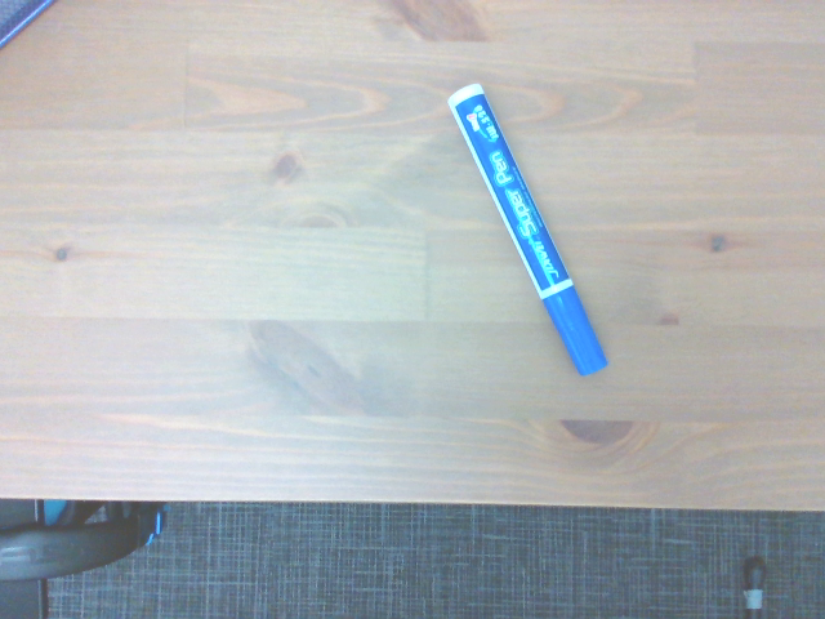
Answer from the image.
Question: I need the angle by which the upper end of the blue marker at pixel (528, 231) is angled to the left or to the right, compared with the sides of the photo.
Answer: Left by 26 deg.

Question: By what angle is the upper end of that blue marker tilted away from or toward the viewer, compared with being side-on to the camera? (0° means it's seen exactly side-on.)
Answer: Away by 1 deg.

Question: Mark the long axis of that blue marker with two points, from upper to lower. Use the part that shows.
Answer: (460, 89) and (595, 371)

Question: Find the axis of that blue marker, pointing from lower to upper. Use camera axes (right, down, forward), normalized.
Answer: [-0.43, -0.90, -0.01]

